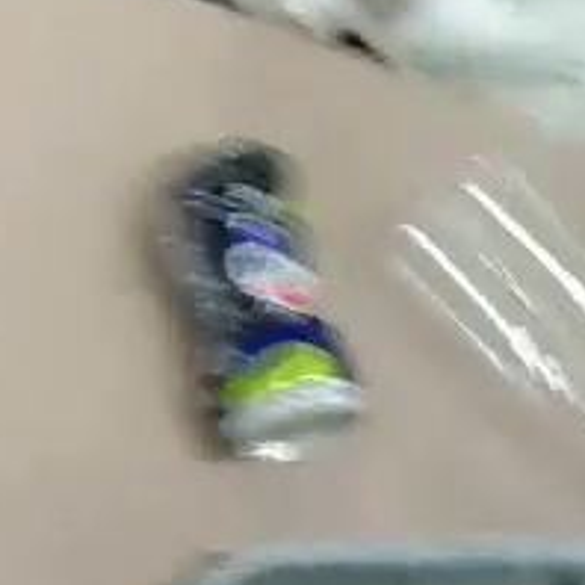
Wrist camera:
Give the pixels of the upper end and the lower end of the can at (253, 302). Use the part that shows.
(204, 148) and (304, 455)
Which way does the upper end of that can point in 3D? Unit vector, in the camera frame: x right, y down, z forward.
(-0.29, -0.83, 0.47)
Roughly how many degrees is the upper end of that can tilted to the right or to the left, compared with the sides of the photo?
left by 18 degrees
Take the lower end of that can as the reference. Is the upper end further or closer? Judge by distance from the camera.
further
